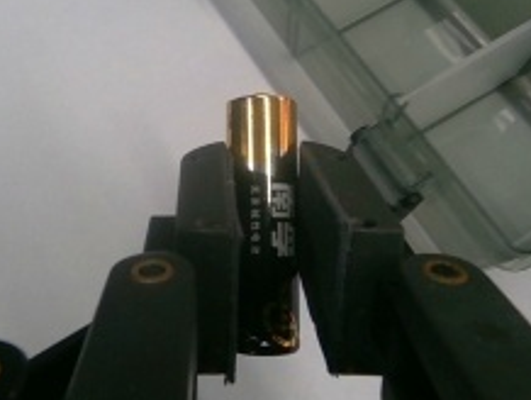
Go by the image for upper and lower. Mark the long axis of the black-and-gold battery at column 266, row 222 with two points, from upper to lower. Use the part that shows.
column 262, row 95 and column 271, row 354
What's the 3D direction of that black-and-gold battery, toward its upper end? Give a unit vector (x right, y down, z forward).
[-0.03, -0.99, 0.16]
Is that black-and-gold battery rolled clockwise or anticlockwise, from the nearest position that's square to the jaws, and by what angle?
1 degree anticlockwise
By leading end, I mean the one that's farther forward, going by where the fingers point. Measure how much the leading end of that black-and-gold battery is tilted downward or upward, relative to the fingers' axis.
59 degrees up
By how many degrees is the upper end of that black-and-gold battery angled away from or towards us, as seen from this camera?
7 degrees away
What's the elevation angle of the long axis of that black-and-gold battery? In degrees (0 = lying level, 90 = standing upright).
8 degrees
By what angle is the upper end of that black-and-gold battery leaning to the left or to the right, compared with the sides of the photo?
2 degrees left
